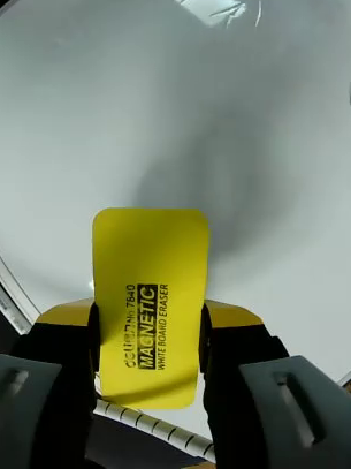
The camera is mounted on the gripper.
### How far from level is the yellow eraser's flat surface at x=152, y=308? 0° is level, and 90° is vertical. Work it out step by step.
Normal (right, down, forward): [0.10, 0.07, -0.99]
Up: [0.01, 0.17, -0.99]
Result: 8°

